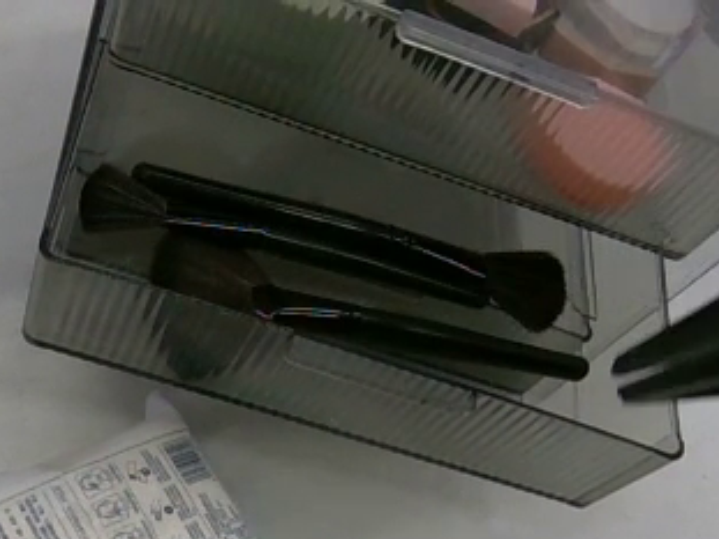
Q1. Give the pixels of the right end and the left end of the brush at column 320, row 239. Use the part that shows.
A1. column 564, row 305 and column 85, row 177

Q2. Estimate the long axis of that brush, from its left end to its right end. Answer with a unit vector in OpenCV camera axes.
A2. [0.91, 0.26, 0.31]

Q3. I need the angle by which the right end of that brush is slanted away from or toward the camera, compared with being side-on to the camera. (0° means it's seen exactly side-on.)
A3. 17° away

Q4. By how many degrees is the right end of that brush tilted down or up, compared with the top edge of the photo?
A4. 15° down

